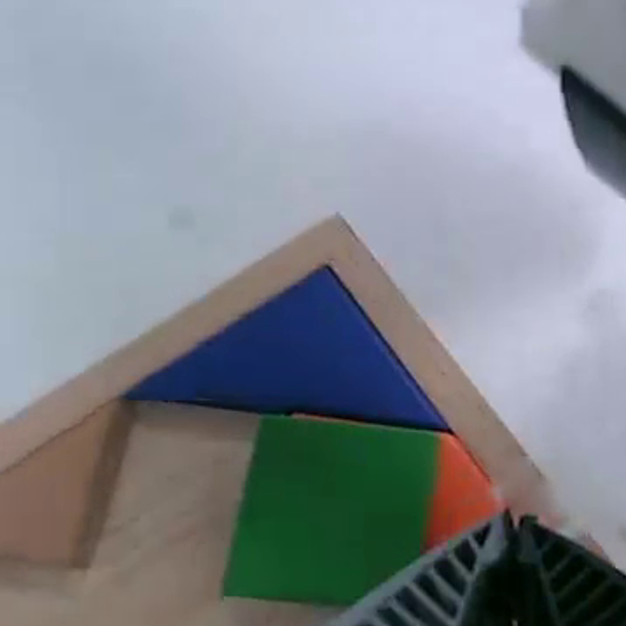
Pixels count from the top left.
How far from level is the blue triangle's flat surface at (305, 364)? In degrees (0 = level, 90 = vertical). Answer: 1 degree.
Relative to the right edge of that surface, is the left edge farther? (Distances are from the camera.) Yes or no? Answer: Yes.
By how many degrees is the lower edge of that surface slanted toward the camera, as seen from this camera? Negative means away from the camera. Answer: 22
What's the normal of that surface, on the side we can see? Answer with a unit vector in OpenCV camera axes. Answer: x=-0.25, y=-0.41, z=-0.88
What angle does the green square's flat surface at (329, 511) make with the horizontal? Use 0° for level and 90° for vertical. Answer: 1 degree.
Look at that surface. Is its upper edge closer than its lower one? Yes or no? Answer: No.
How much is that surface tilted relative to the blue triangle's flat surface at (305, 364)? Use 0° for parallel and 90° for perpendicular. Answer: 2 degrees.
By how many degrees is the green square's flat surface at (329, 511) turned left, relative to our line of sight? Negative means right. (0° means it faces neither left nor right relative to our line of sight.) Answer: 13
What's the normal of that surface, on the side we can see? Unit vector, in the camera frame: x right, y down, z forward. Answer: x=-0.22, y=-0.43, z=-0.88
